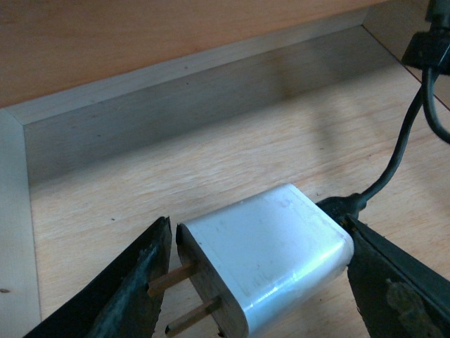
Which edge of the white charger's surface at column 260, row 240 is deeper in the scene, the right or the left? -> the right edge
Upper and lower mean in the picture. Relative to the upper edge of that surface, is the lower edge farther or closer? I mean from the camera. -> closer
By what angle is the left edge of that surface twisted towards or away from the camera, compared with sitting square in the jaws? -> towards the camera by 4 degrees
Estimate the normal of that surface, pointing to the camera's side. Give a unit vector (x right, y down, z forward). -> x=0.09, y=-0.77, z=-0.63
